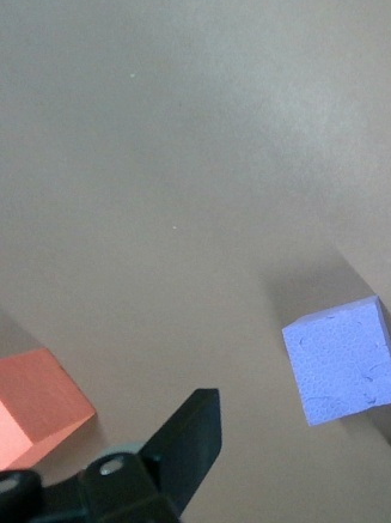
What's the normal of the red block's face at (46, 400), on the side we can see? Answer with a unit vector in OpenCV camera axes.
[0.71, -0.61, -0.34]
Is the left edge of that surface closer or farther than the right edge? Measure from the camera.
Closer.
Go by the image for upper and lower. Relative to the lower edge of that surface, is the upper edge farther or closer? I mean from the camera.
Farther.
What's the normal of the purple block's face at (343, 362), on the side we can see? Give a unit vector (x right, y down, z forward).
[-0.40, 0.01, -0.92]
